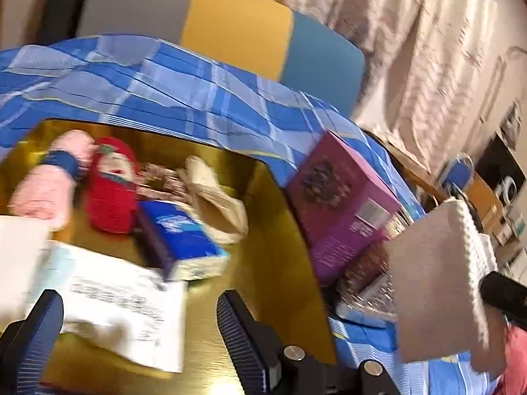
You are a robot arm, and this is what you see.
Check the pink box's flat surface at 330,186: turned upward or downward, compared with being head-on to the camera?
Upward
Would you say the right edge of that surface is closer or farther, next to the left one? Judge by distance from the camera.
Closer
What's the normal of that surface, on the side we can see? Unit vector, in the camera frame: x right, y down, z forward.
[-0.80, -0.35, -0.48]
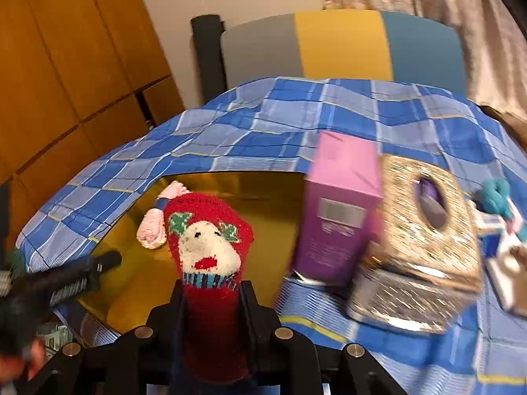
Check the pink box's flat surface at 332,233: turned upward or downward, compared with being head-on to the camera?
Downward
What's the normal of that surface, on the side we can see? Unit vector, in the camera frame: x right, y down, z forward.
[-0.35, 0.59, -0.73]
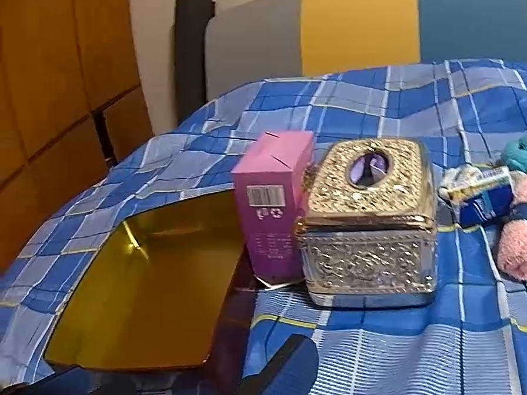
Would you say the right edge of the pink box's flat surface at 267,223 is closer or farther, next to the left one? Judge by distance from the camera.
Closer
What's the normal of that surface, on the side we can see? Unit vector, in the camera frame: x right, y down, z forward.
[-0.30, 0.49, -0.82]
